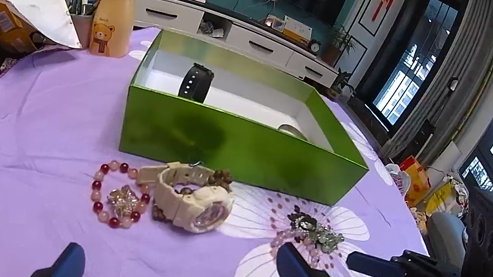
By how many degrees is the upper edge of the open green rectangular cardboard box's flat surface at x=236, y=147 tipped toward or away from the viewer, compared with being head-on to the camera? Toward the viewer by 41 deg
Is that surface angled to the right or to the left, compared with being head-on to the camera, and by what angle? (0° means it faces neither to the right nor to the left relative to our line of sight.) To the right by 8 deg
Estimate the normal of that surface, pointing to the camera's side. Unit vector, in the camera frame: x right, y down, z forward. [0.14, 0.62, -0.77]
